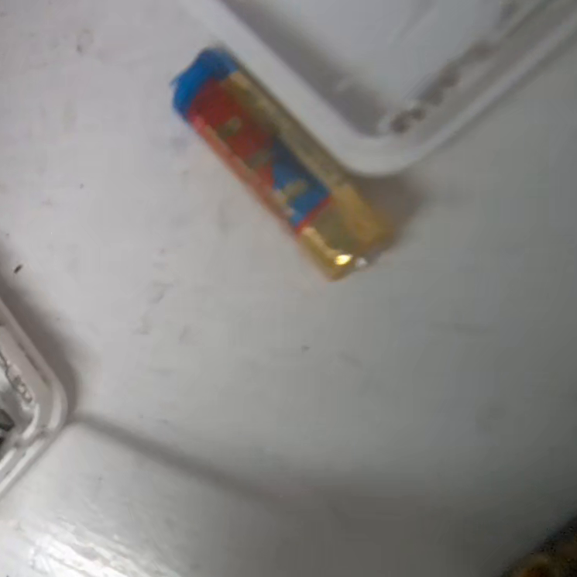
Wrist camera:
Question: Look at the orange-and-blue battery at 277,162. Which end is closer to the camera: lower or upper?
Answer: the lower end

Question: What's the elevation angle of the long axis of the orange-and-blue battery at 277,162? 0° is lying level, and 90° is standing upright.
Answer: 1°

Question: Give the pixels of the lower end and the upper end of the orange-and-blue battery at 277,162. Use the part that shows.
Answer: 370,260 and 187,65

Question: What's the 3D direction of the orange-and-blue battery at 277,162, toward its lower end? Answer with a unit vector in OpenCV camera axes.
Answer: x=0.62, y=0.75, z=-0.22

